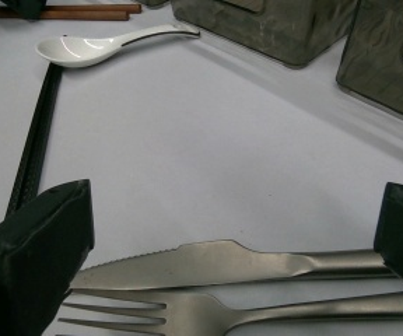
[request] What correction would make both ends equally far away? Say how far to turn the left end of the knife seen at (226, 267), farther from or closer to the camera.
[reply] turn it closer to the camera by 4°
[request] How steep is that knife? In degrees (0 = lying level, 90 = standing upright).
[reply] 1°
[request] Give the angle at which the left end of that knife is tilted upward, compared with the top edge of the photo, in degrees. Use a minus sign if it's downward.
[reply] -1
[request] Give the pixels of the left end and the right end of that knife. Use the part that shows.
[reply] (72, 270) and (391, 263)
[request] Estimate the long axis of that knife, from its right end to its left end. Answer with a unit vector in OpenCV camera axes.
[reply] x=-0.99, y=0.06, z=0.12
